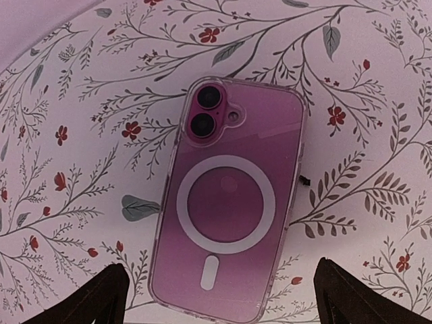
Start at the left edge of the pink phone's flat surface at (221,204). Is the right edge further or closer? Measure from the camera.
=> closer
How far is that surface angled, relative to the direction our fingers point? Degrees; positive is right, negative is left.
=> -10
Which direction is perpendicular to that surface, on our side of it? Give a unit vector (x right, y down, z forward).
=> [-0.17, -0.09, -0.98]
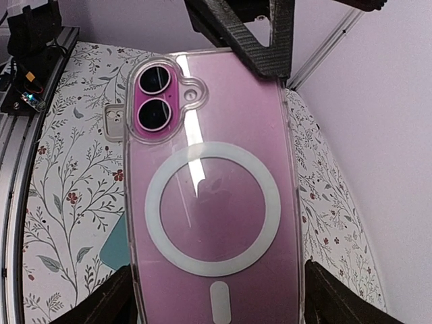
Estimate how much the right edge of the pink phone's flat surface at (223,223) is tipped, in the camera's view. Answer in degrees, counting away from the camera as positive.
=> 4
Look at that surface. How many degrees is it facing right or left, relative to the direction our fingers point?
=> 5° right
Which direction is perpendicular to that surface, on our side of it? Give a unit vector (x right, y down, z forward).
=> [0.04, -0.26, -0.96]
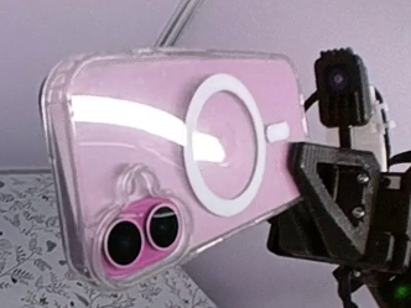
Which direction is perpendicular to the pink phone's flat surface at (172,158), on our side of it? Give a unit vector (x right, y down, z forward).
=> [0.77, -0.08, -0.63]
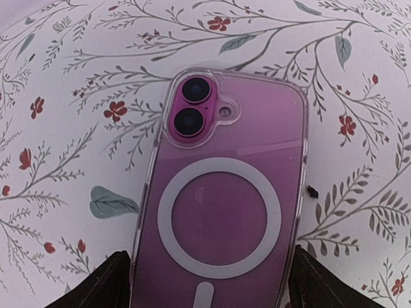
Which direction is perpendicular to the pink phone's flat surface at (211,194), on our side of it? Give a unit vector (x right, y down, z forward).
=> [-0.05, -0.21, -0.98]
